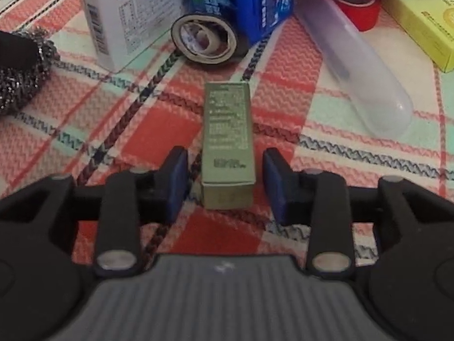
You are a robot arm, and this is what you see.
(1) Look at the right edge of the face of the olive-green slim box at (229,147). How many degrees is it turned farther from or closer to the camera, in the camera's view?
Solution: 1 deg closer to the camera.
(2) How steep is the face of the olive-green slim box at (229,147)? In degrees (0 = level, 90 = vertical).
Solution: 4 deg.
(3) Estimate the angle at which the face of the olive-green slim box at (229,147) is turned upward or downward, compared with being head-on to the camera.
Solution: 40 deg upward.
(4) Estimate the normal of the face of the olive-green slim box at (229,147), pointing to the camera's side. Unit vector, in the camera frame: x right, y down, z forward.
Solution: (-0.01, -0.59, -0.80)
